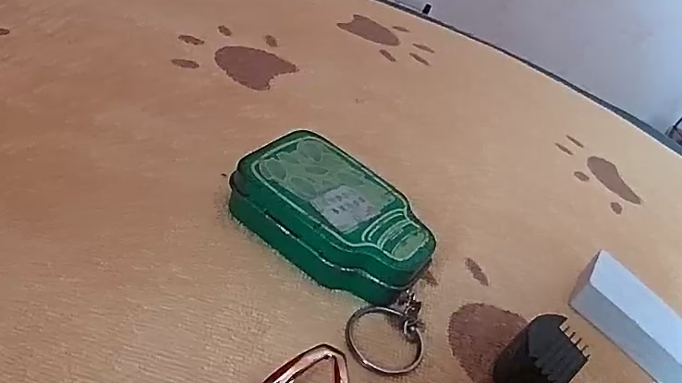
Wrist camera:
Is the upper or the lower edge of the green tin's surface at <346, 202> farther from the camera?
The upper edge.
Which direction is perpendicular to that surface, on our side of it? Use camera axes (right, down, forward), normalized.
[0.32, -0.73, -0.60]
